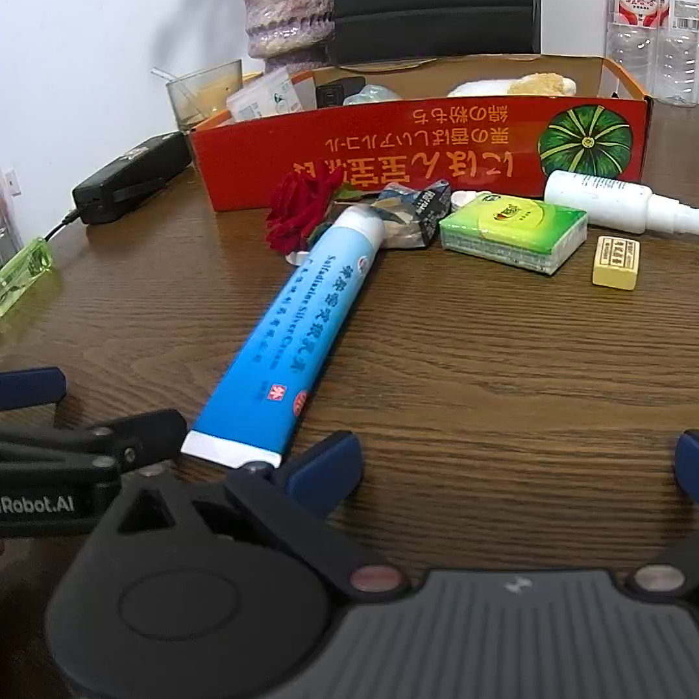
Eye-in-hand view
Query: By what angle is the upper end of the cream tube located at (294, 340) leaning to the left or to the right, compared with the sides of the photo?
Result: 29° right
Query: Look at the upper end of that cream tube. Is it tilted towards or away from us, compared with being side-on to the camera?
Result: away
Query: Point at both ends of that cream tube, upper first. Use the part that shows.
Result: (377, 207) and (224, 478)
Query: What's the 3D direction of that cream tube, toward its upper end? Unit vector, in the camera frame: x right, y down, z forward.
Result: [0.37, -0.75, 0.54]
